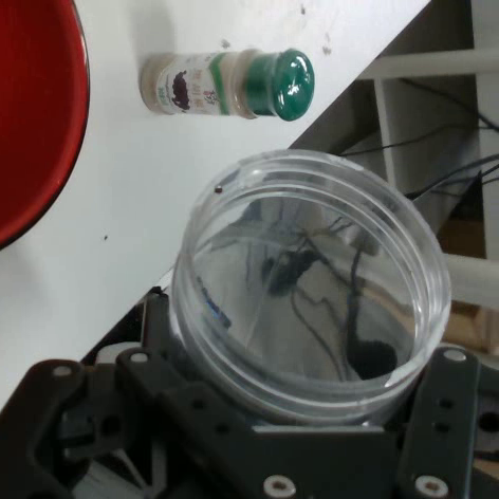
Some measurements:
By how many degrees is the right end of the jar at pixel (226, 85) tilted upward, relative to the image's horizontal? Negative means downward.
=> 0
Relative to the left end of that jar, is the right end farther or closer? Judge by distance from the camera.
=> closer
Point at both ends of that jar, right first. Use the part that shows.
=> (314, 85) and (141, 84)
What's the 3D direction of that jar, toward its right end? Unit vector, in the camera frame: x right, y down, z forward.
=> x=0.82, y=0.18, z=-0.55
